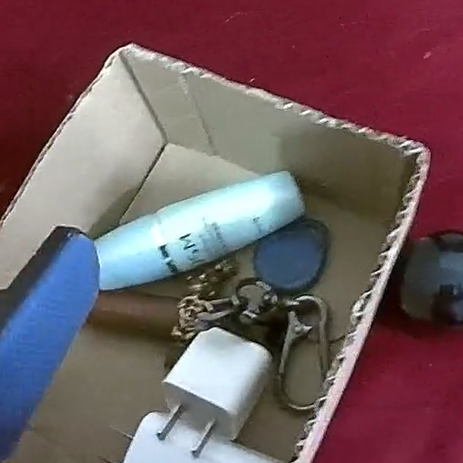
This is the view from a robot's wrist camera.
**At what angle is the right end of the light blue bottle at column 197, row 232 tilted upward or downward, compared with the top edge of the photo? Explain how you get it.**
Ends: right column 299, row 188; left column 93, row 273
Result: 22 deg up

